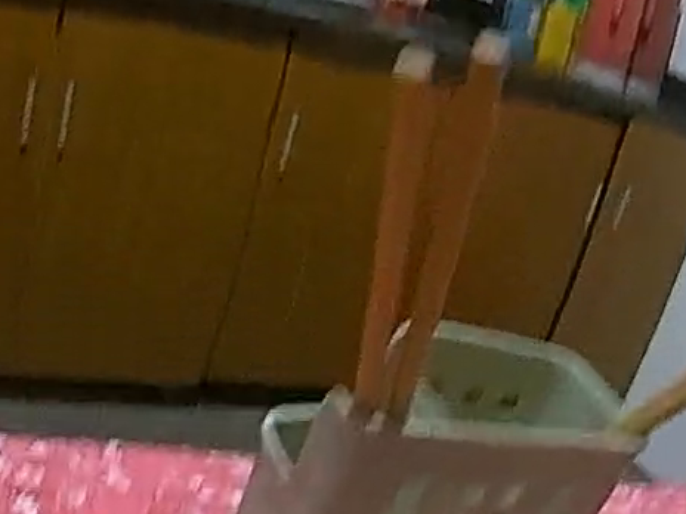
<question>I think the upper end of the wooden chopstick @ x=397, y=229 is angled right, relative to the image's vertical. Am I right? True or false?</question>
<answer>True</answer>
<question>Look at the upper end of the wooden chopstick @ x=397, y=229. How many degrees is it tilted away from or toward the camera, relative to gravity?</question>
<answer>Toward by 26°</answer>
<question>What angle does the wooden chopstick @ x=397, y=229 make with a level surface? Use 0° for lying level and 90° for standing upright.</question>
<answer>63°</answer>
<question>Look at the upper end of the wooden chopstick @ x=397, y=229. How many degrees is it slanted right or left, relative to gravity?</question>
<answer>Left by 8°</answer>
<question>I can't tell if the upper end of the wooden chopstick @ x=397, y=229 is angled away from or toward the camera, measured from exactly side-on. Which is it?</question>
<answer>Toward</answer>
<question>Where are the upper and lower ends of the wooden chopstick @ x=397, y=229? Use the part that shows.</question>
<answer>x=421, y=47 and x=361, y=410</answer>
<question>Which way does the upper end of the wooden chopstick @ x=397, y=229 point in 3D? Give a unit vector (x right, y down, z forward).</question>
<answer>[0.10, -0.71, -0.69]</answer>
